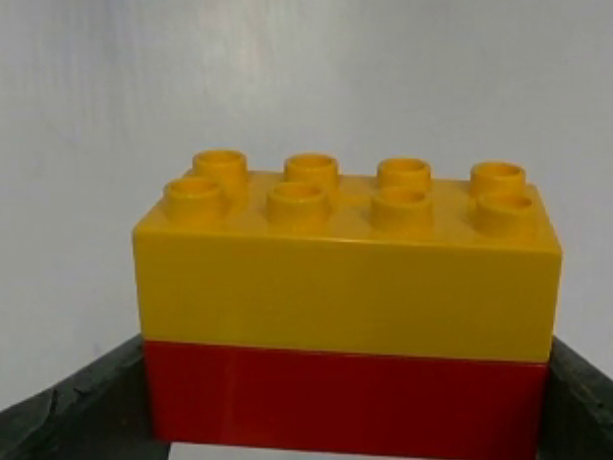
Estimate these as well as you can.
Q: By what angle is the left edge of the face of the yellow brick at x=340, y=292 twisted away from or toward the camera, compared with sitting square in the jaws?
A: 3 deg away
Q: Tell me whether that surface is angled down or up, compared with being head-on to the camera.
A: Down
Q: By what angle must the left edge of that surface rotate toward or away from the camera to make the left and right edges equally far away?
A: Turn it 7 deg toward the camera
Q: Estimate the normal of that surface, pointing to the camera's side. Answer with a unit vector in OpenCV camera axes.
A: x=-0.14, y=0.38, z=-0.91
